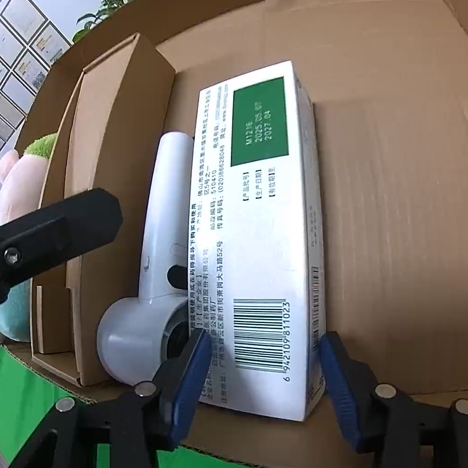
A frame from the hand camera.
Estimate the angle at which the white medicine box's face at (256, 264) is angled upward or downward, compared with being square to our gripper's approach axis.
Up by 21°.
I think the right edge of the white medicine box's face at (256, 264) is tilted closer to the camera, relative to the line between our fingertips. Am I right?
Yes.
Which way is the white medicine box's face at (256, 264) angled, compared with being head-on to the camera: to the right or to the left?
Left.
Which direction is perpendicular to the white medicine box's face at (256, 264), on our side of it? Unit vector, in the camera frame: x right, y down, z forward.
(-0.49, -0.19, -0.85)
